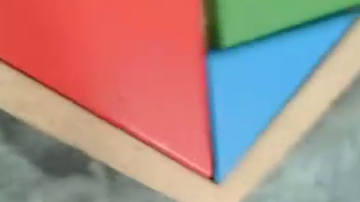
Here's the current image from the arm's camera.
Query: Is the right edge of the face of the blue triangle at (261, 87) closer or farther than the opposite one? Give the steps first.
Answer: Normal (right, down, forward): (0.33, 0.31, -0.89)
Result: farther
